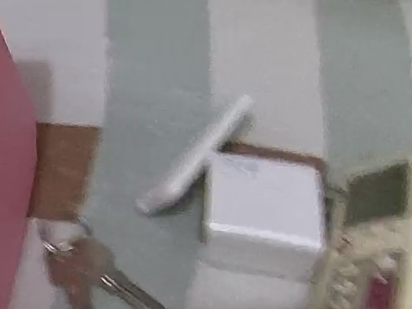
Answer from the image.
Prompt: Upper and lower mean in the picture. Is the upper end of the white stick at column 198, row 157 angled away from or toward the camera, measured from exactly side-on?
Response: Away.

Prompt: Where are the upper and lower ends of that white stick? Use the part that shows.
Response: column 249, row 96 and column 145, row 216

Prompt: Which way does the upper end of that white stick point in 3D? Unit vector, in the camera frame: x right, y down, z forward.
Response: [0.61, -0.65, 0.46]

